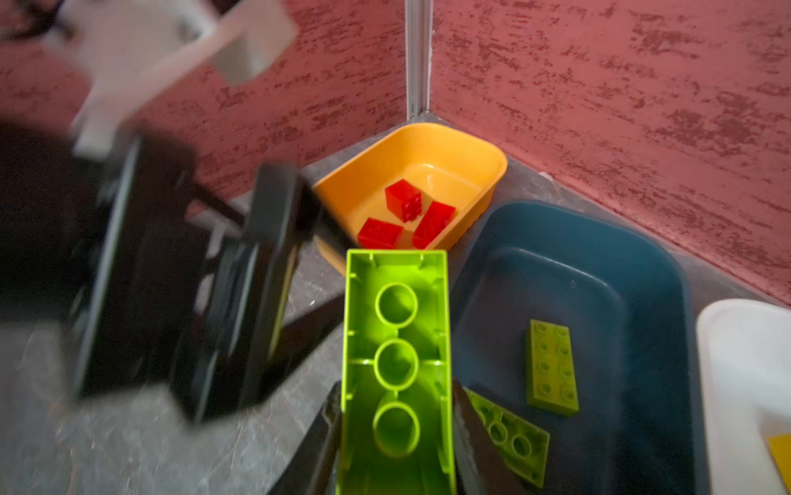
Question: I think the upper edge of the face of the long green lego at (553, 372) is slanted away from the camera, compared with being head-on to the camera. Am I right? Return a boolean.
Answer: true

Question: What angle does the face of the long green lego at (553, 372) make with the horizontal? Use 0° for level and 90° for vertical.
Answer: 1°

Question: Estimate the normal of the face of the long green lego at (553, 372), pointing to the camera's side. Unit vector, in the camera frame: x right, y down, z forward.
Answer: x=-0.07, y=-0.64, z=-0.77

